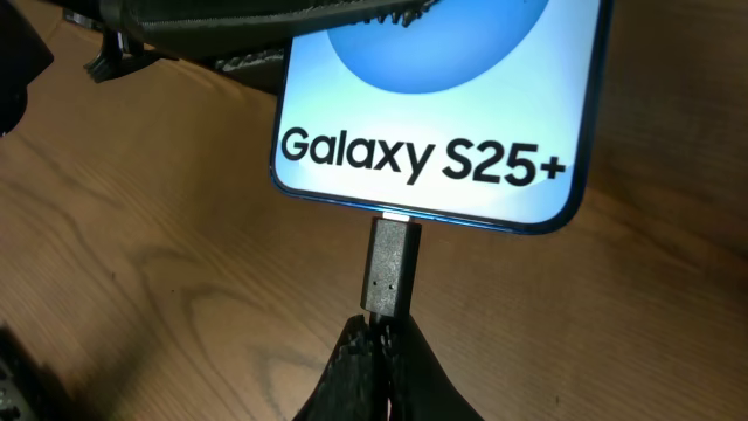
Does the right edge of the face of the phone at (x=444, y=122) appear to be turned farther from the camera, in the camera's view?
No
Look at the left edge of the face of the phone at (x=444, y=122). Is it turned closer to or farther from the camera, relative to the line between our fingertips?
Farther
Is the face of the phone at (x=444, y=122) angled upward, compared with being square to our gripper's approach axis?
Yes
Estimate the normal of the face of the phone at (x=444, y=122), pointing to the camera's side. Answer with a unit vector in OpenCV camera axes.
x=-0.34, y=-0.03, z=-0.94
